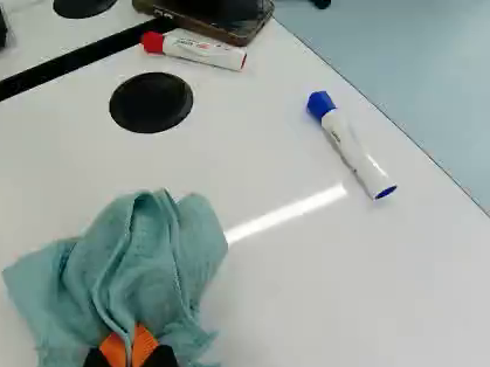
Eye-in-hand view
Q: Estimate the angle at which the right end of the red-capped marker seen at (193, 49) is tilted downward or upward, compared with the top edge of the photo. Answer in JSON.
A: {"direction": "down", "degrees": 11}
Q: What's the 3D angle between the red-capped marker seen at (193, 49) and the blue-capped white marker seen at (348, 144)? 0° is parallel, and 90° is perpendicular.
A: 47°
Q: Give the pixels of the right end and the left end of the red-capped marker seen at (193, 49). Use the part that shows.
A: (245, 59) and (140, 39)
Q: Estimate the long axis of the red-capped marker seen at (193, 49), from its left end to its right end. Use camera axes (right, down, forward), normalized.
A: [0.94, 0.35, -0.03]
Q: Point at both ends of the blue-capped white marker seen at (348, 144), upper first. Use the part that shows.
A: (312, 94) and (385, 196)
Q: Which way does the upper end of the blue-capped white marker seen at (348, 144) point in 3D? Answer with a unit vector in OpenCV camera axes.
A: [-0.43, -0.76, 0.48]
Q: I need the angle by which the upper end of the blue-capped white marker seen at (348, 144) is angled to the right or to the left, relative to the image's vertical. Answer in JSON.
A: {"direction": "left", "degrees": 36}
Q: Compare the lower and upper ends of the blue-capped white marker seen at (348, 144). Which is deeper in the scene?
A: upper
